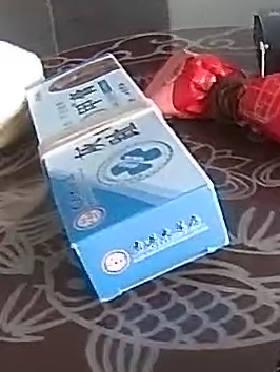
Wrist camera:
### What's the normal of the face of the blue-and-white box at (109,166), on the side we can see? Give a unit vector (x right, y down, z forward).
x=-0.23, y=-0.82, z=-0.53

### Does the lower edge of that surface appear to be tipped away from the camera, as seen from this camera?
No.

